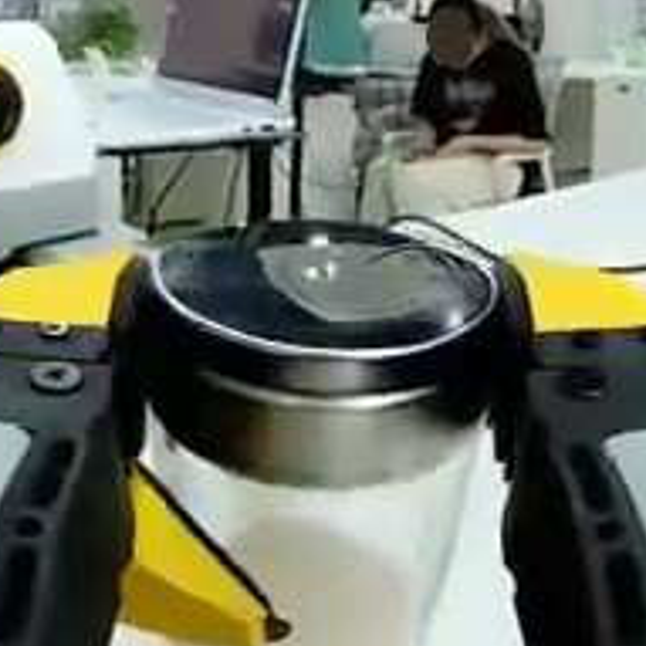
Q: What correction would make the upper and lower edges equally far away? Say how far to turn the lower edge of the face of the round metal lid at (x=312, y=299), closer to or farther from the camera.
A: Turn it farther from the camera by 60°
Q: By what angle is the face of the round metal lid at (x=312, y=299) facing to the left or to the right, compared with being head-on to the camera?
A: Right by 3°
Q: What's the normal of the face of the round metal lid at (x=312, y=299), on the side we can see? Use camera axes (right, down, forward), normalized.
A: (0.03, -0.85, -0.53)
